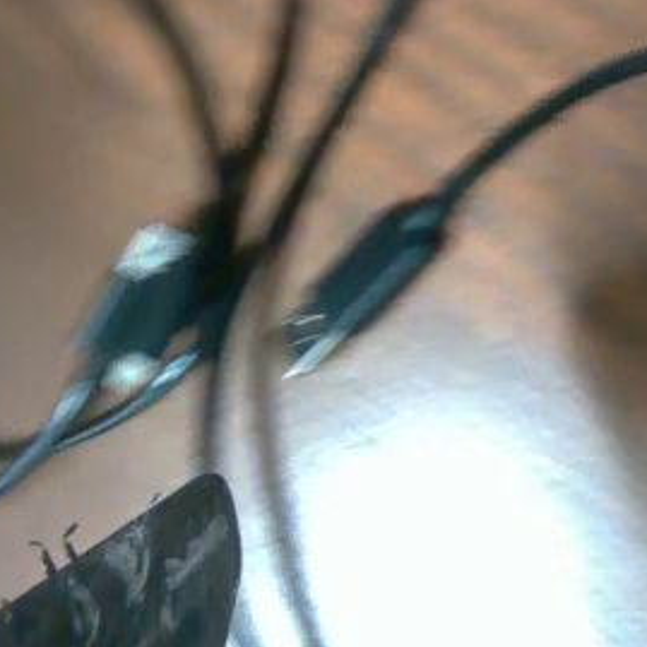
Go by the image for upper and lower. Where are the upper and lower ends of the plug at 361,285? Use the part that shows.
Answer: 441,203 and 278,370
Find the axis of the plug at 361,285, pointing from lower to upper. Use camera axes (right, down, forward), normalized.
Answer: (0.65, -0.68, -0.35)
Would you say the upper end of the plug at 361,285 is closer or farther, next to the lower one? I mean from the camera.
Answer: closer
